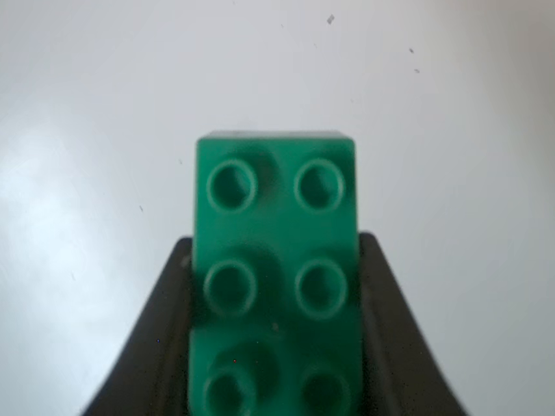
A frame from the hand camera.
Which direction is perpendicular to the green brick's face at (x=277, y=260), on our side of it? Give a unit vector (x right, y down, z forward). [0.02, 0.19, -0.98]
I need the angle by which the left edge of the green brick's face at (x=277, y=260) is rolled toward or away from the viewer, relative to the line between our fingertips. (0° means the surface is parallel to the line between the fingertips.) 0 degrees.
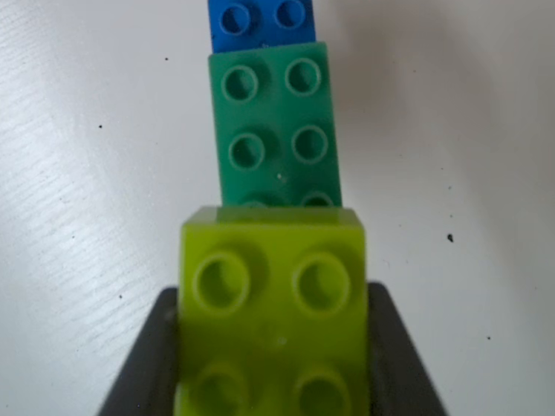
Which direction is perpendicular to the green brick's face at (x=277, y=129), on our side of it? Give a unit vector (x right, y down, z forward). [0.00, 0.25, -0.97]
